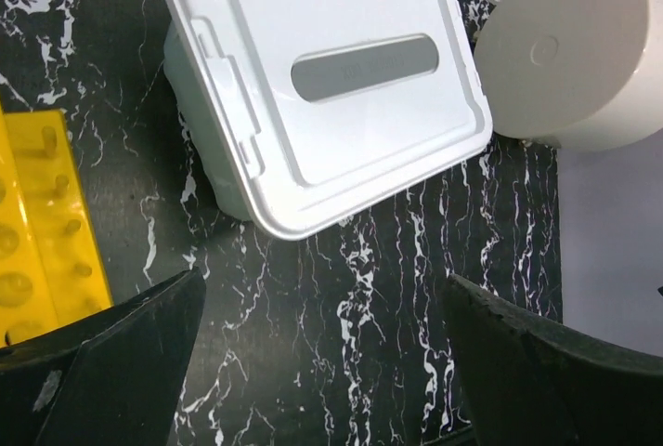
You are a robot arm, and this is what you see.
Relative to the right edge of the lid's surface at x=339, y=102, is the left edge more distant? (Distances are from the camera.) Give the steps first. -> Normal (right, down, forward): [0.56, -0.04, -0.83]
Result: no
